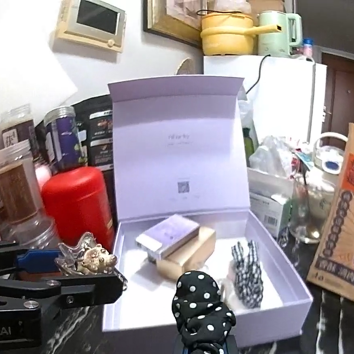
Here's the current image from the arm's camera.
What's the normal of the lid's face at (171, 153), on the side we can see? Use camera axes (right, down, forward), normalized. x=0.04, y=-0.20, z=-0.98
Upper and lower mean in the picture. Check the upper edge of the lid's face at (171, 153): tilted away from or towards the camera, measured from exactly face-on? away
